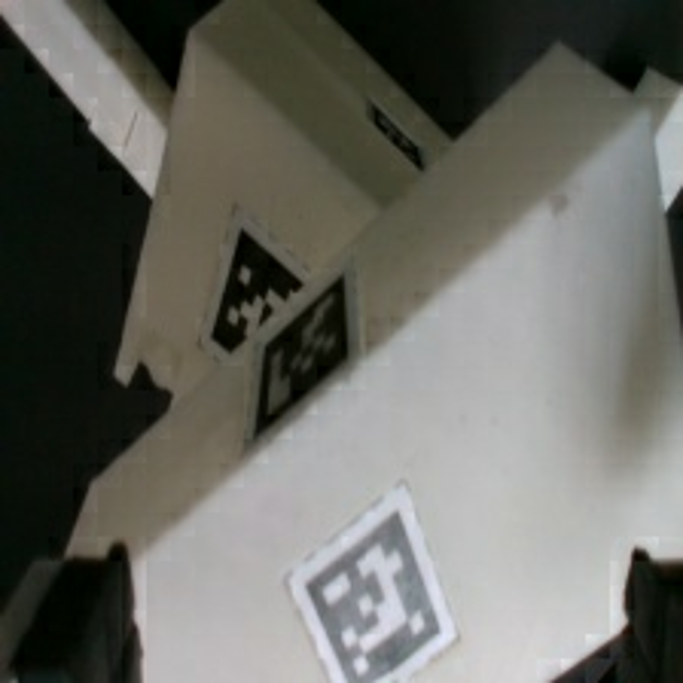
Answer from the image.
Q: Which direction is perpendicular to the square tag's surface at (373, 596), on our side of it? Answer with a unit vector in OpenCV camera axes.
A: (0.02, 0.45, -0.89)
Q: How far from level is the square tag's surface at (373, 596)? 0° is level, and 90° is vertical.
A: 1 degree.
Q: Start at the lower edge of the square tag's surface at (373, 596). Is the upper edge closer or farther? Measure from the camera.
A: Closer.
